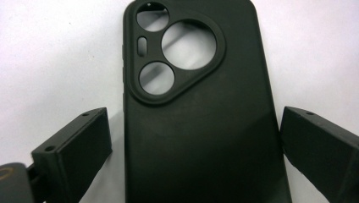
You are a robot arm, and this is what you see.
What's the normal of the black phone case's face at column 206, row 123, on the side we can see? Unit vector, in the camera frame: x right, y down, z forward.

[0.03, -0.18, -0.98]

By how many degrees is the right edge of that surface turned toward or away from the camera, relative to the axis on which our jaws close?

Away from the camera by 2 deg.

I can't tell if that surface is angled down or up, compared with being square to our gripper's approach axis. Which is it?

Up.

